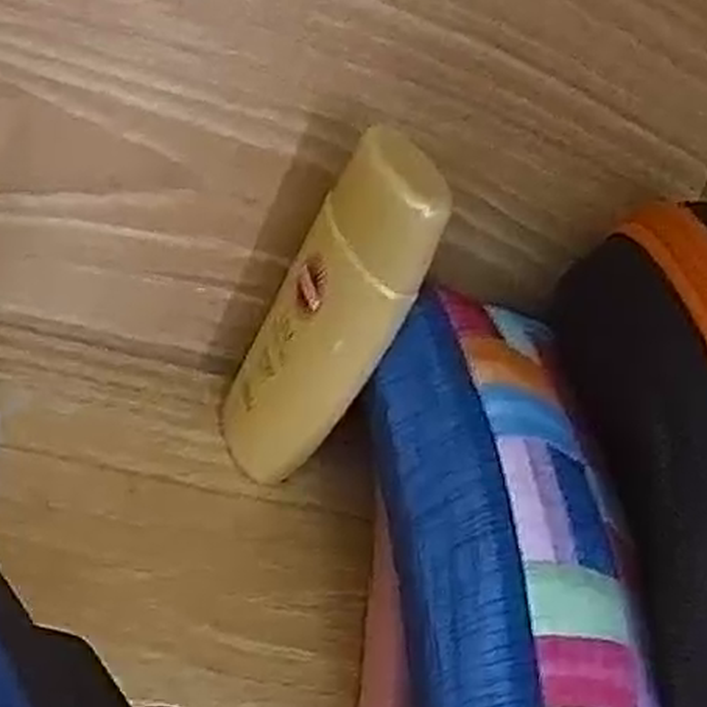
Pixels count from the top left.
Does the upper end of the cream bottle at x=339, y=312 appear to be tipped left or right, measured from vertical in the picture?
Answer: Right.
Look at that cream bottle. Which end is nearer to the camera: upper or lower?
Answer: Upper.
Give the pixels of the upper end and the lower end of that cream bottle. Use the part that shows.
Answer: x=416, y=143 and x=247, y=475
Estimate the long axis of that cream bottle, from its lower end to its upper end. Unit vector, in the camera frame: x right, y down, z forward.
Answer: x=0.45, y=-0.73, z=-0.51
